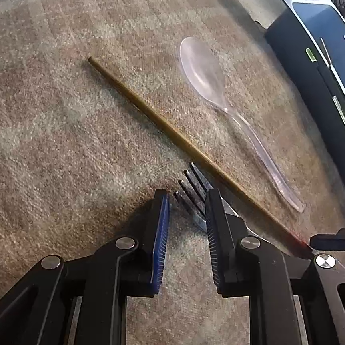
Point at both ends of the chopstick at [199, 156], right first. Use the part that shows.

[311, 252] and [88, 57]

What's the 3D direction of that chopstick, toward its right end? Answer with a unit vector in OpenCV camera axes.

x=0.74, y=0.62, z=0.26

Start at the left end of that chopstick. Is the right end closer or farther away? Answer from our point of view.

Farther away

